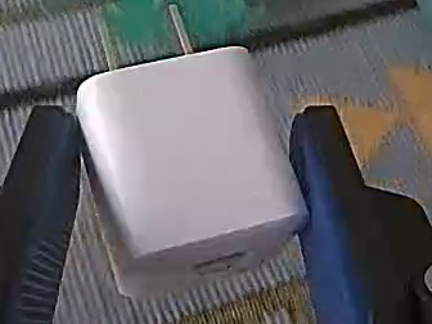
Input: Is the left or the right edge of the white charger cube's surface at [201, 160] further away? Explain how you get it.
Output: Normal (right, down, forward): x=0.17, y=-0.32, z=-0.93
Result: Right
